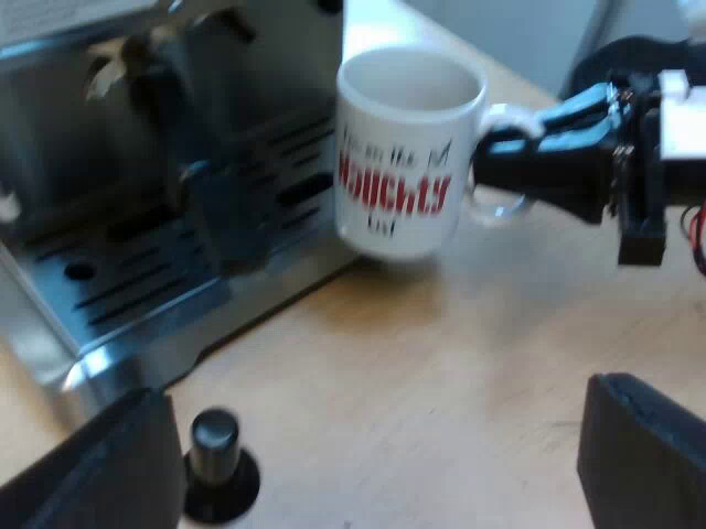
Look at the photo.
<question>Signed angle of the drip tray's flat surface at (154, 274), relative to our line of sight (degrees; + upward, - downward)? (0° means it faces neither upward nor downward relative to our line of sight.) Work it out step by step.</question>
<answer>Normal (right, down, forward): x=0.15, y=-0.66, z=-0.74
Result: 41</answer>
